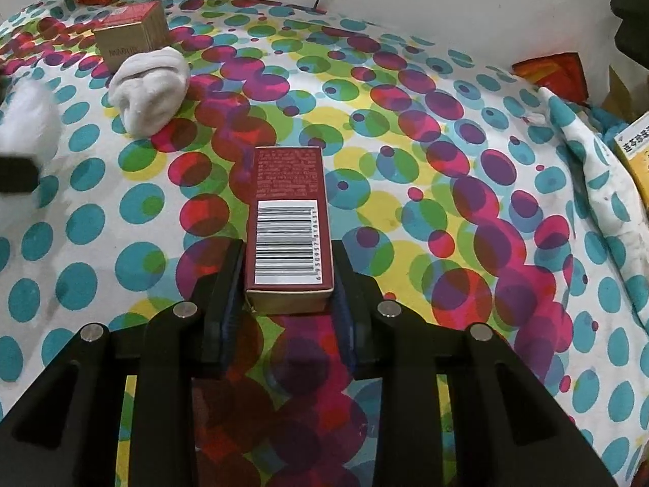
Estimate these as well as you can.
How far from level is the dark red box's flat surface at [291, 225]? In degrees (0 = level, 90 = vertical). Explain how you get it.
Normal (right, down, forward): x=0.10, y=-0.41, z=-0.90
Up: x=0.11, y=-0.42, z=-0.90
Result: 1°
